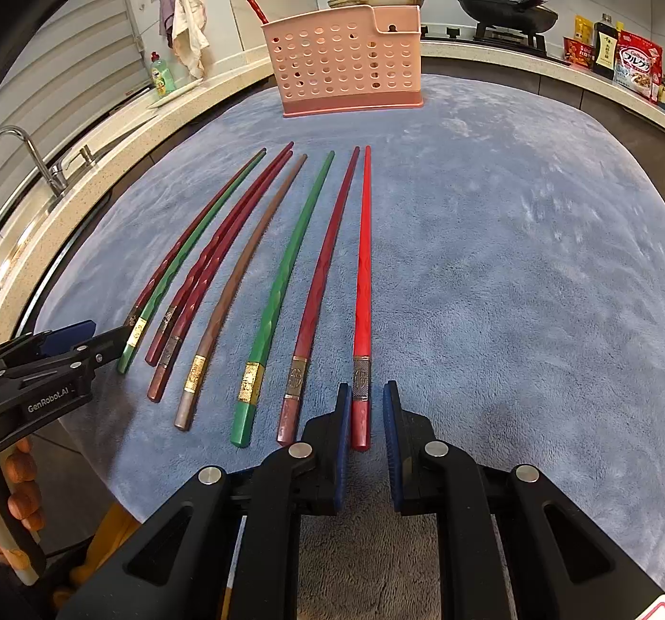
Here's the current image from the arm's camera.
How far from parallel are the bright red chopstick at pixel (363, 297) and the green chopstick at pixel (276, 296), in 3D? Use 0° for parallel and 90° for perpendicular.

5°

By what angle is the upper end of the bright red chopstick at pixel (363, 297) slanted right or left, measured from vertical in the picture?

right by 2°

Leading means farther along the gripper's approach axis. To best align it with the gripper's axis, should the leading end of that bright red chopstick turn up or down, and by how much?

turn it down by 44°

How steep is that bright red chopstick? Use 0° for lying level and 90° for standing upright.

0°

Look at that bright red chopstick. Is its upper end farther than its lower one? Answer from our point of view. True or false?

true

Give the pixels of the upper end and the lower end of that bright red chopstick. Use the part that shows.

(368, 145) and (360, 450)

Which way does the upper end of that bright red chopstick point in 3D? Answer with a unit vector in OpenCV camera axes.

x=0.08, y=-0.84, z=0.54

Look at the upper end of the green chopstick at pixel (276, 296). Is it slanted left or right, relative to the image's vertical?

right

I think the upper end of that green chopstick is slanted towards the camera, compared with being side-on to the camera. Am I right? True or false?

false

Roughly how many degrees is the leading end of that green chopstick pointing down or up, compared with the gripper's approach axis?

up by 44°

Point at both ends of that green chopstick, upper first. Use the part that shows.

(333, 151) and (237, 446)

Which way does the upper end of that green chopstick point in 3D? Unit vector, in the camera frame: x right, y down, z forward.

x=0.16, y=-0.83, z=0.53

